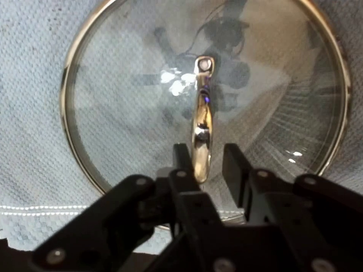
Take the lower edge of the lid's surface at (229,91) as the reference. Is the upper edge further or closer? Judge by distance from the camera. closer
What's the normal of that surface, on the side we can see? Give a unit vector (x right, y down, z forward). [-0.02, 0.36, -0.93]
